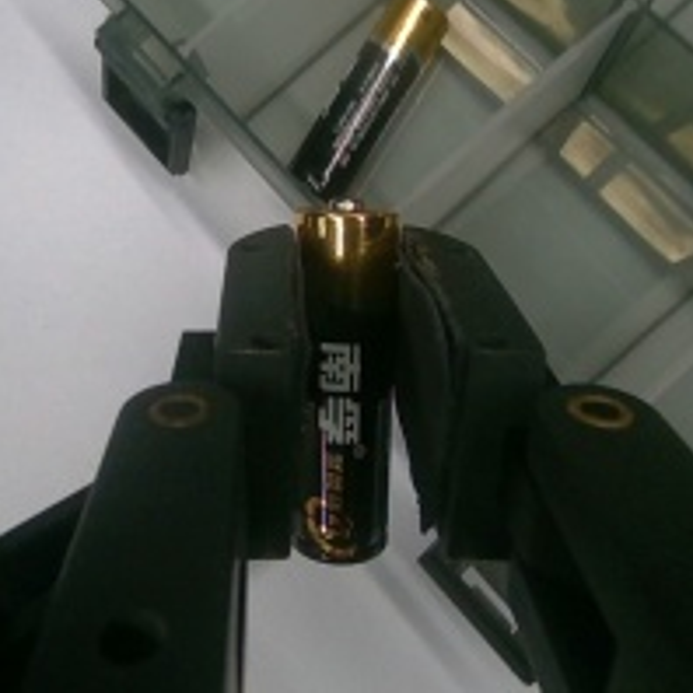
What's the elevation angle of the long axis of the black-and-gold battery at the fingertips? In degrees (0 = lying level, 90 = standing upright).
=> 19 degrees
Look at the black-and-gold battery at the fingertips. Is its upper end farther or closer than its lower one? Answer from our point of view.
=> closer
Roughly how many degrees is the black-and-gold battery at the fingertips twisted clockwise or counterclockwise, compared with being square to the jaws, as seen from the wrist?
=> 0 degrees
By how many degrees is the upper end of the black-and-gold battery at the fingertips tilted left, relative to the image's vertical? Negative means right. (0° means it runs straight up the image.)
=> -2
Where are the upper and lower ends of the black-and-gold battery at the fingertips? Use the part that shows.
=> [354, 201] and [344, 562]
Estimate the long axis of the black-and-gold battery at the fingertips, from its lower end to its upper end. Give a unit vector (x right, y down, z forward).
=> x=0.03, y=-0.96, z=-0.28
